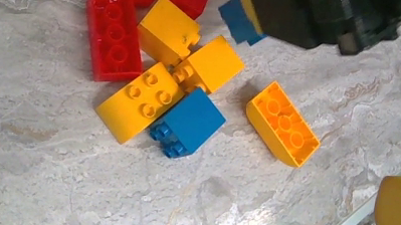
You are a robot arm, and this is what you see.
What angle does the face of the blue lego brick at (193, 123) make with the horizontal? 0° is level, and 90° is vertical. 1°
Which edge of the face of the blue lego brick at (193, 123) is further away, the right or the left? right
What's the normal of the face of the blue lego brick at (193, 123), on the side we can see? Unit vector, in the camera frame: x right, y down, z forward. (0.43, -0.18, -0.89)
